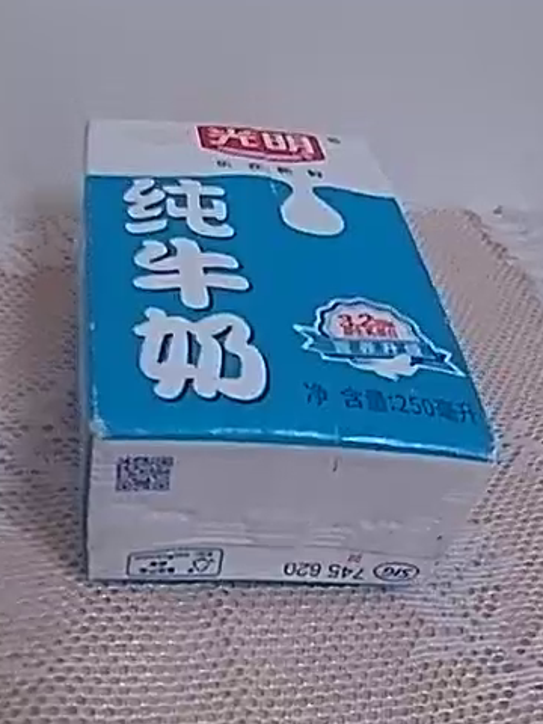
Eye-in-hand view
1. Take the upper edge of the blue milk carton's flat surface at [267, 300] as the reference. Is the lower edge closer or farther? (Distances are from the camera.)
Closer.
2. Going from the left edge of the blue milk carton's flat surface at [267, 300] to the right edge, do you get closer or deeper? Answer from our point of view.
Deeper.
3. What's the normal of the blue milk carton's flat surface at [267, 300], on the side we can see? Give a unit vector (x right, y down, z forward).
[0.19, -0.73, -0.65]
